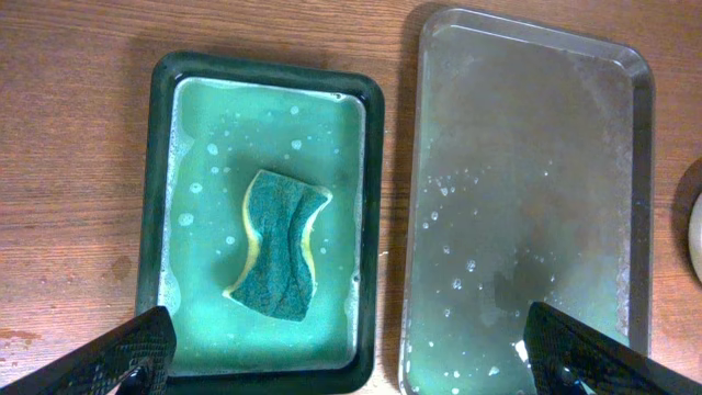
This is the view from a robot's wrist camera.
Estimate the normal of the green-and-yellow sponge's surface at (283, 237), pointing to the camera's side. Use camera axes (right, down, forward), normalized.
[0.27, -0.07, -0.96]
